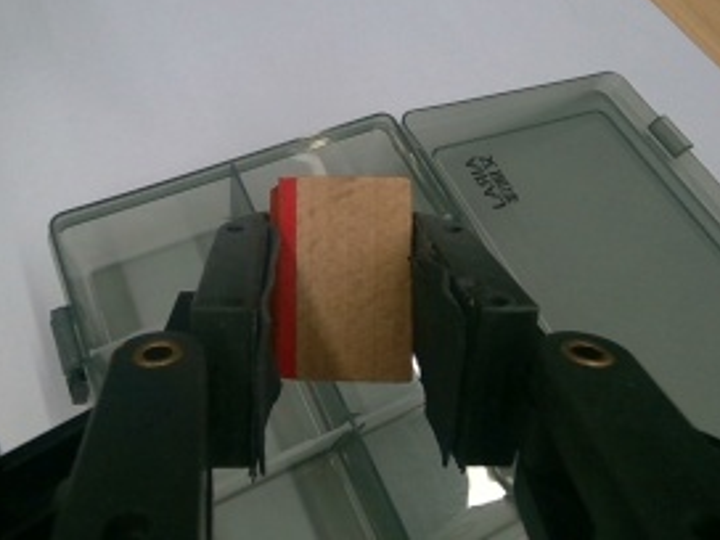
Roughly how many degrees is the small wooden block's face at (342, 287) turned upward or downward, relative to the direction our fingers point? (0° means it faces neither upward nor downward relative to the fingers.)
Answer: Upward by 19 degrees.
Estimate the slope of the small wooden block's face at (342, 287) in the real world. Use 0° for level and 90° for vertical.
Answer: 28 degrees.
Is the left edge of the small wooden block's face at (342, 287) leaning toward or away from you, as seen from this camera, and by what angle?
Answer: Toward me by 7 degrees.
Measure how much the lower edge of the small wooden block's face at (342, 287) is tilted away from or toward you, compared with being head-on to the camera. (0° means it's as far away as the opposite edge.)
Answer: Away from me by 6 degrees.
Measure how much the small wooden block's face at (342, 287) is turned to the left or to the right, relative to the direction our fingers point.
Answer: To the right by 1 degree.
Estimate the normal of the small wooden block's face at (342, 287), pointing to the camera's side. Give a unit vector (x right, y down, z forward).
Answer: x=0.14, y=0.07, z=-0.99
